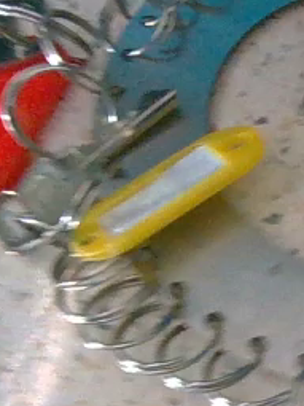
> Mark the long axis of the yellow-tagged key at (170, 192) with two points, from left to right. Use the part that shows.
(75, 257) and (258, 132)
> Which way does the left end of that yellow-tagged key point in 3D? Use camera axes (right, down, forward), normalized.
(-0.80, 0.59, 0.00)
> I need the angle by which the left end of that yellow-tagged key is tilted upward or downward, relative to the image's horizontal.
down by 34 degrees
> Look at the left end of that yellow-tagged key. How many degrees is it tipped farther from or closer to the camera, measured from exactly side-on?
closer by 2 degrees
